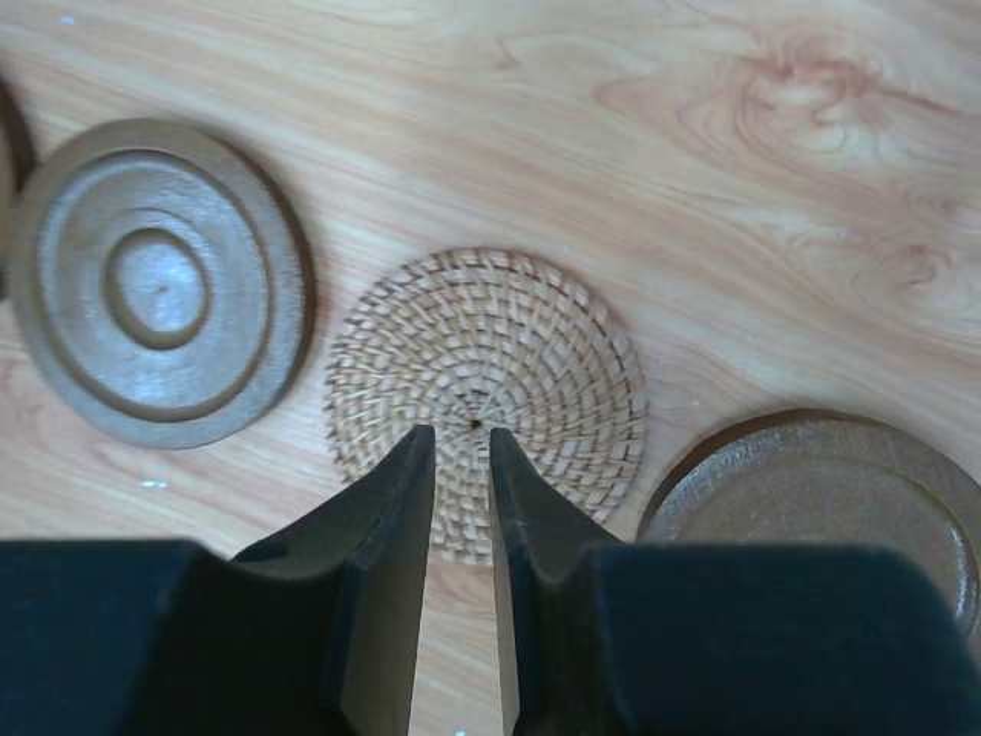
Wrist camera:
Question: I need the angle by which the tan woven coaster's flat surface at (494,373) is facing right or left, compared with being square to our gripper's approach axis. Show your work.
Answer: Normal (right, down, forward): [-0.14, 0.19, -0.97]
Fingers: [0.00, -0.77, 0.64]
Result: 11° left

